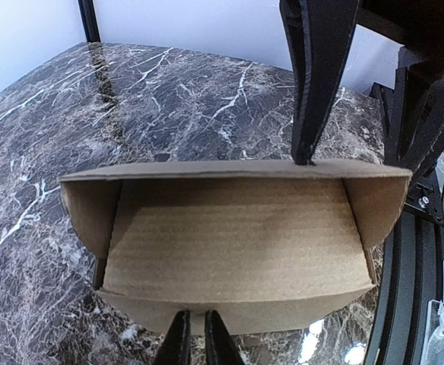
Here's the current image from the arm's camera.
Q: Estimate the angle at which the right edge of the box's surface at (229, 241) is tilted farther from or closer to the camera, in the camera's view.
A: 2 degrees farther from the camera
